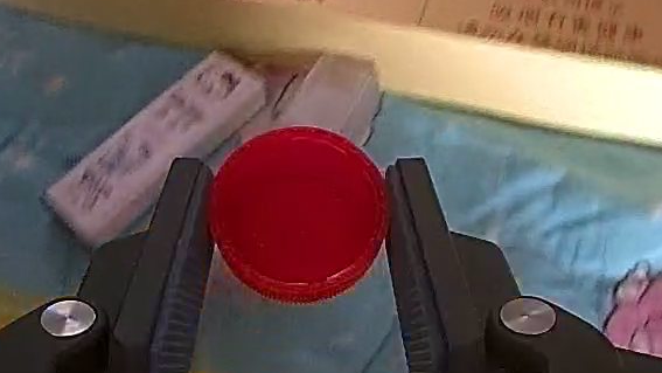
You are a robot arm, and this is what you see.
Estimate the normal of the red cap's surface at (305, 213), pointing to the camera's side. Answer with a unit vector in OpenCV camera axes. [-0.04, -0.31, -0.95]
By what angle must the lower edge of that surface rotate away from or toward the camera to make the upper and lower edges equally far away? turn it away from the camera by 16°
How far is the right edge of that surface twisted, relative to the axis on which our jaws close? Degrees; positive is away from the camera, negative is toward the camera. -4
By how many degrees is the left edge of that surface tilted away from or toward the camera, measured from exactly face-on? away from the camera by 4°
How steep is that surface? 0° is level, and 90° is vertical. 13°
